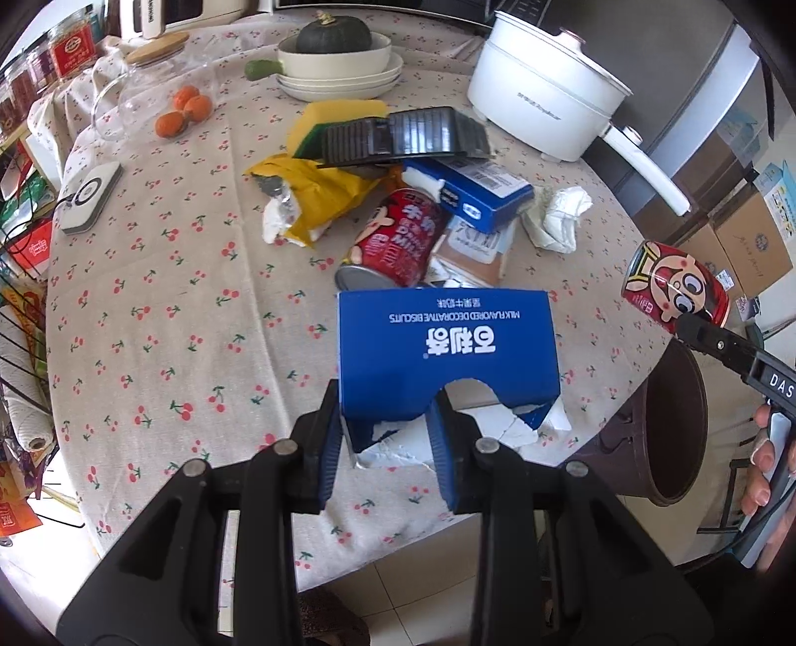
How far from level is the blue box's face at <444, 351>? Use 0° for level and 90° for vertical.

12 deg

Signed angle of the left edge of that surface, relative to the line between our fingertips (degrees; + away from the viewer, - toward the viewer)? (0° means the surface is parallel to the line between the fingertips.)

-3

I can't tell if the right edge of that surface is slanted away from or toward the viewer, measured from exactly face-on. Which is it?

Away

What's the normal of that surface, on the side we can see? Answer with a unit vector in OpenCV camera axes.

(0.11, -0.20, -0.97)

